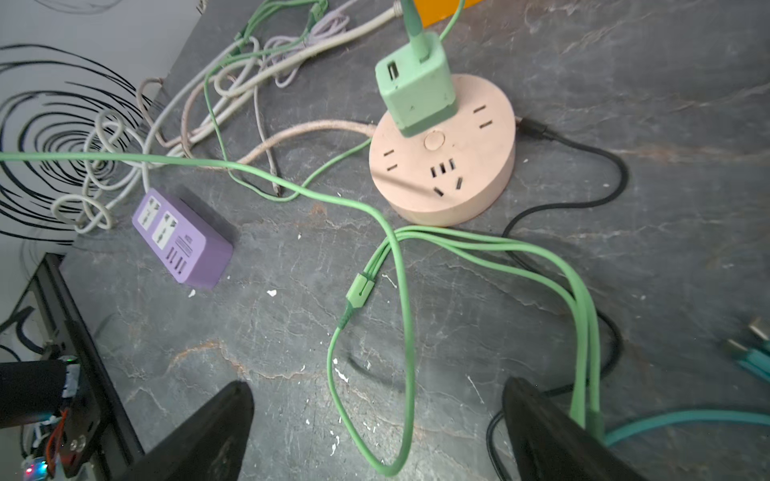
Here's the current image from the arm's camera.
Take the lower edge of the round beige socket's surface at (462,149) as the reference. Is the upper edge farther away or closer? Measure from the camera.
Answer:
Farther away.
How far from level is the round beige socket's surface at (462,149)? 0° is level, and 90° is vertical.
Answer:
1 deg.
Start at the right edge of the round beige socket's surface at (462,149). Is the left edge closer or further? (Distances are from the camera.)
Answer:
Further.
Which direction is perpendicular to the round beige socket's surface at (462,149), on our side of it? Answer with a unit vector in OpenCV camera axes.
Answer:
[-0.40, -0.28, -0.87]
